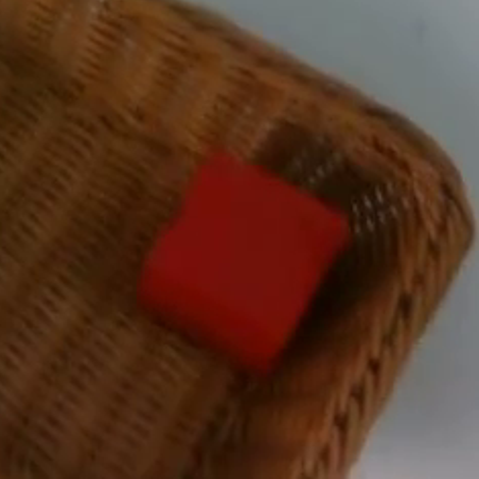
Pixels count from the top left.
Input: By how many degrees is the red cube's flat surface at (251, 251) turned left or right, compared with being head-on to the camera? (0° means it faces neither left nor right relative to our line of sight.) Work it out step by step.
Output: Normal (right, down, forward): x=0.15, y=-0.35, z=-0.93
Result: right by 10 degrees
